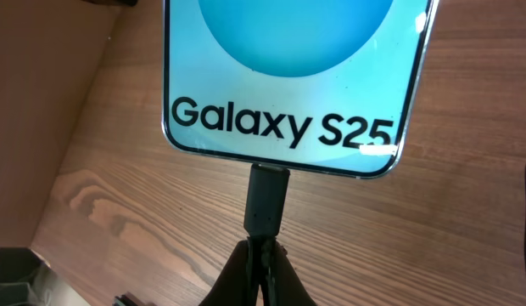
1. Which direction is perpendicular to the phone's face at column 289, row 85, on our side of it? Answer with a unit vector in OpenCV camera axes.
x=-0.16, y=0.28, z=-0.95
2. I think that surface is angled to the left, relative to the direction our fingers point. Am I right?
yes
